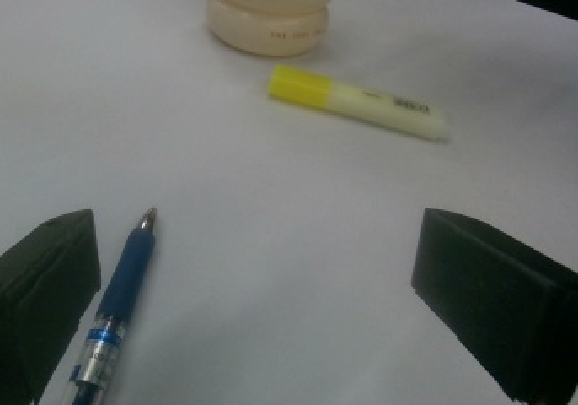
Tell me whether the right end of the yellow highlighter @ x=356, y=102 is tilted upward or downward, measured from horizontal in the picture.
downward
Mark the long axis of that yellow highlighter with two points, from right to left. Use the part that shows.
x=452, y=129 and x=271, y=78
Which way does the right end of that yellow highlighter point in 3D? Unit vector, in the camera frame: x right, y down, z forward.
(0.95, 0.31, 0.06)
